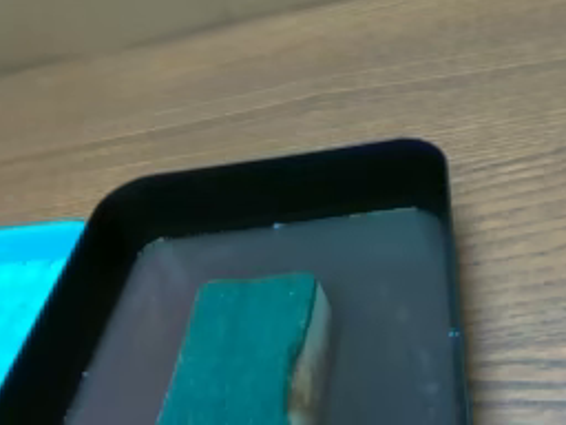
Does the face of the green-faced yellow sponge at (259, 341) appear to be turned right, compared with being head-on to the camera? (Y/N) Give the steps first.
Normal (right, down, forward): (-0.25, -0.79, -0.56)
Result: N
